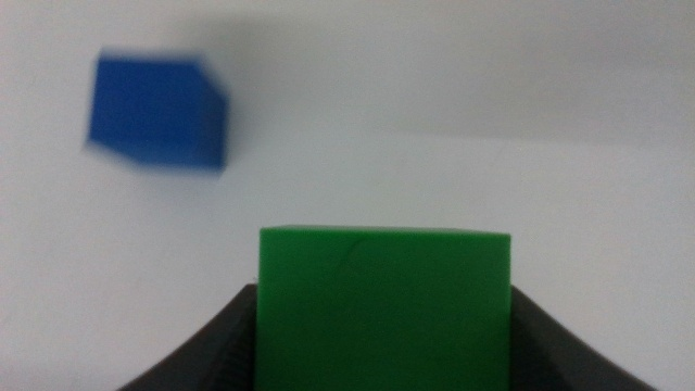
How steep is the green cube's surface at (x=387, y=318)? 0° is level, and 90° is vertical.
3°
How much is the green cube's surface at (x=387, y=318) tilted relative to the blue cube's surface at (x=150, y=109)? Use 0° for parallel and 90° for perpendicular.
3°
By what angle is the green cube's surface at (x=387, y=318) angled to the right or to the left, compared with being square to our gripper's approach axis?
To the right by 1°
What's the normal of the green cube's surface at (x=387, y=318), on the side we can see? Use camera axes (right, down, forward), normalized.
x=0.01, y=-0.08, z=-1.00
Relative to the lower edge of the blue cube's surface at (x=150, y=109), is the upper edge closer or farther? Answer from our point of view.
Farther
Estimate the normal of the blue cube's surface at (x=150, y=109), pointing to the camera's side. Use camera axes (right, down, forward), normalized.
x=-0.01, y=-0.13, z=-0.99
